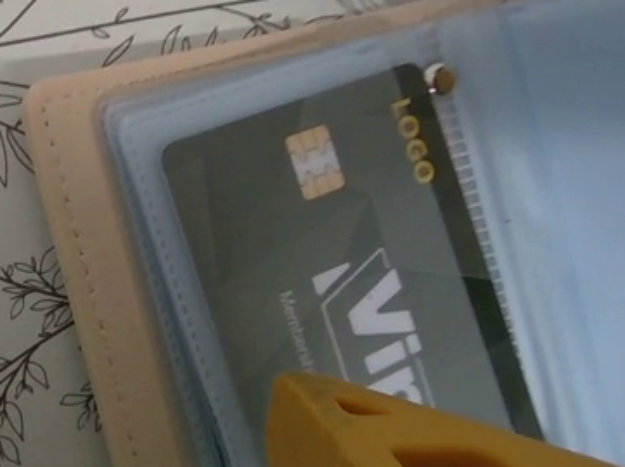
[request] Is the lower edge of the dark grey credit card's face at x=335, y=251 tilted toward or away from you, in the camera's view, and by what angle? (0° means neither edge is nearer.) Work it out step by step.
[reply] Normal (right, down, forward): [0.56, 0.00, -0.83]
Result: 1 degree away from me
